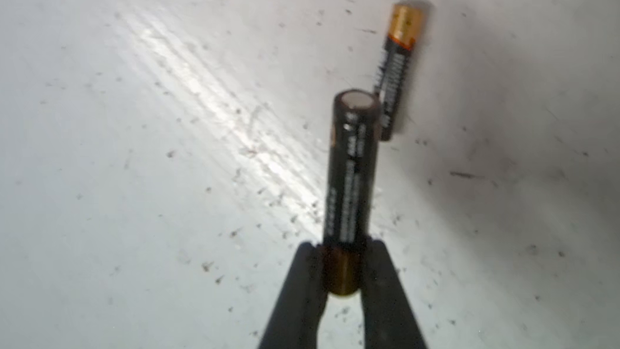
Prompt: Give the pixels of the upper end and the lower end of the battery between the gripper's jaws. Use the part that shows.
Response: (x=358, y=89) and (x=339, y=295)

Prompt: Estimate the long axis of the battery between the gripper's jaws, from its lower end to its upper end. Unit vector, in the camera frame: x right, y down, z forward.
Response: [0.05, -0.83, -0.56]

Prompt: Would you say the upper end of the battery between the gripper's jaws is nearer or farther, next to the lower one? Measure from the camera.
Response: Nearer

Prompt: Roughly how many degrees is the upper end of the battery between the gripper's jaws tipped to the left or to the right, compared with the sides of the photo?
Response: Right by 6°

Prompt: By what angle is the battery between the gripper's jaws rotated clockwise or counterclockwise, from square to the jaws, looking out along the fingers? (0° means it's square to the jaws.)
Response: CW by 5°

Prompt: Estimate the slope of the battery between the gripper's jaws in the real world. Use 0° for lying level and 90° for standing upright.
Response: 12°

